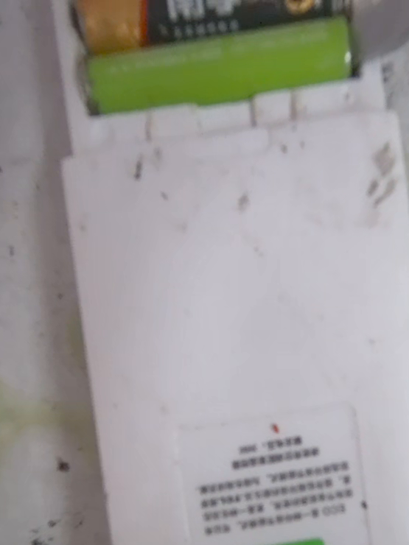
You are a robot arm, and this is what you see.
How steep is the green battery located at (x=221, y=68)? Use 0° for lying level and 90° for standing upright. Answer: 6°
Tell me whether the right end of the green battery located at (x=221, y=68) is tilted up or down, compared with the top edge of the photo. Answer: up
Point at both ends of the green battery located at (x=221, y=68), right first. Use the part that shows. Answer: (x=351, y=47) and (x=88, y=90)
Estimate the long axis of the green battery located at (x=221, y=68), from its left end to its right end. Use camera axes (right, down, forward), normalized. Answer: x=0.98, y=-0.18, z=-0.13
